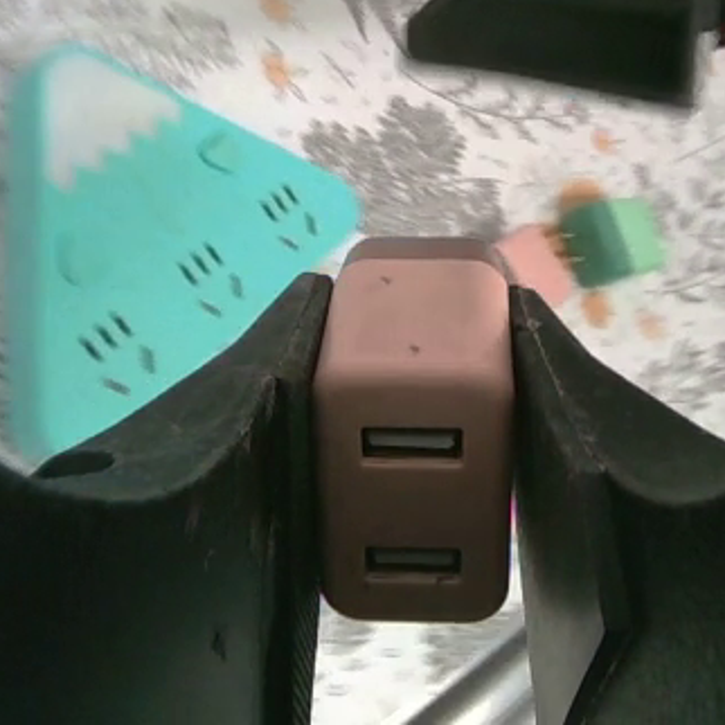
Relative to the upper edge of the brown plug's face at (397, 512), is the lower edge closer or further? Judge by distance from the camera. Further.
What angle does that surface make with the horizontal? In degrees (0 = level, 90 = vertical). 52°.
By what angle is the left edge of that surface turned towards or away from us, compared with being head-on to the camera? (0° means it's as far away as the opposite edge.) Away by 3°.
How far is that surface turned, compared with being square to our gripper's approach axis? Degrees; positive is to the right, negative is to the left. 0
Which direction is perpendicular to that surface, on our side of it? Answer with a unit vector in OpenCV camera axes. x=-0.07, y=0.44, z=-0.89
